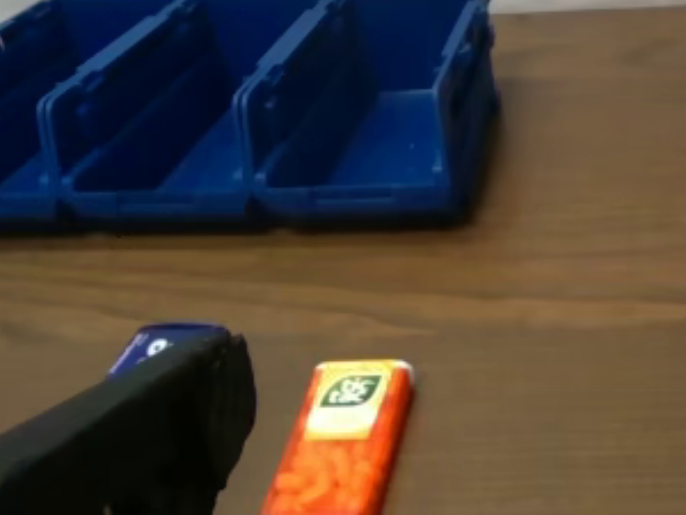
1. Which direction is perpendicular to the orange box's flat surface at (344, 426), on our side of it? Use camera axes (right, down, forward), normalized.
x=-0.29, y=-0.73, z=-0.62
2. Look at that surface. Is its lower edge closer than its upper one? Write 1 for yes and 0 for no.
1
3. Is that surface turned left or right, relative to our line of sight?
Left
